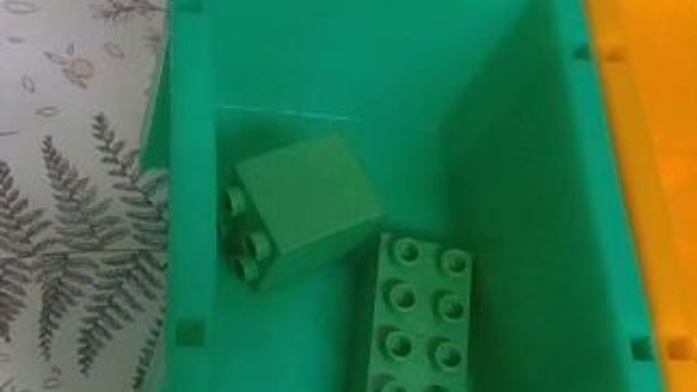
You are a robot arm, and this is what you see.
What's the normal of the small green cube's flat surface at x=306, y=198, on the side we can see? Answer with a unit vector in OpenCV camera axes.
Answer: x=0.32, y=-0.46, z=-0.83
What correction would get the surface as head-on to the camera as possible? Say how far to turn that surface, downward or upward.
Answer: turn it downward by 28 degrees
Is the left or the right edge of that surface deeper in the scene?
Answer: the right edge
